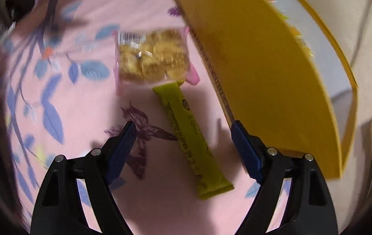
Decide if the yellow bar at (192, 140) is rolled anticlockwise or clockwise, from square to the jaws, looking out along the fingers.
Anticlockwise
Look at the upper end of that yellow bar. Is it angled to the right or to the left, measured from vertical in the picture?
To the left
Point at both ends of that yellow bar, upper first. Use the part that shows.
(166, 82) and (219, 196)
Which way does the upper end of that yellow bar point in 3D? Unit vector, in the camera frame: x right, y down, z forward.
(-0.41, -0.91, 0.04)
